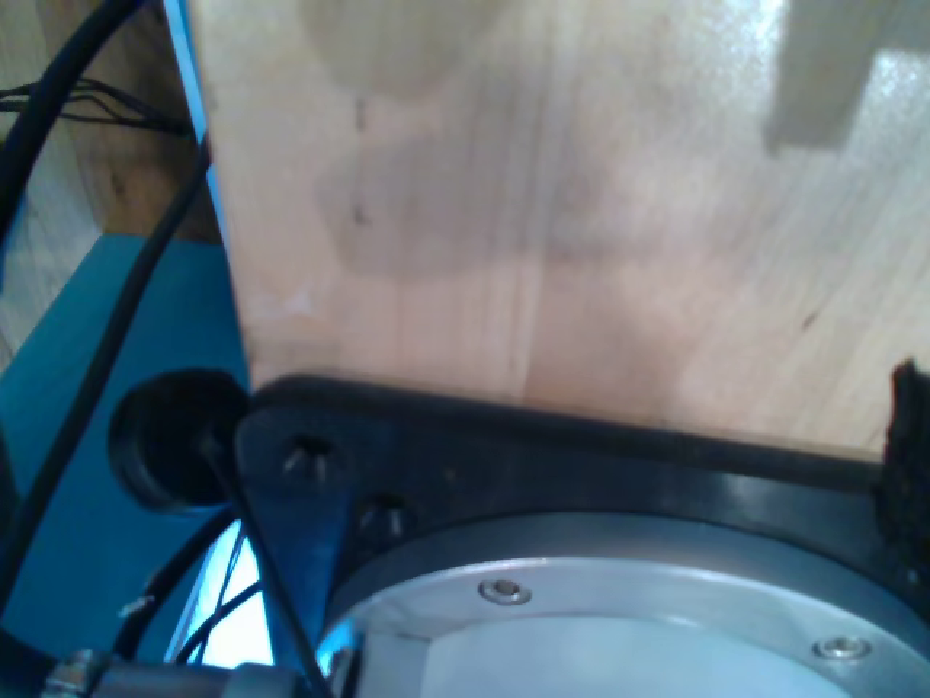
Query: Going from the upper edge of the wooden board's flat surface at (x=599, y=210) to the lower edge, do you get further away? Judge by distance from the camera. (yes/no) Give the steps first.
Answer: Normal (right, down, forward): x=-0.14, y=0.70, z=-0.70
Result: Yes
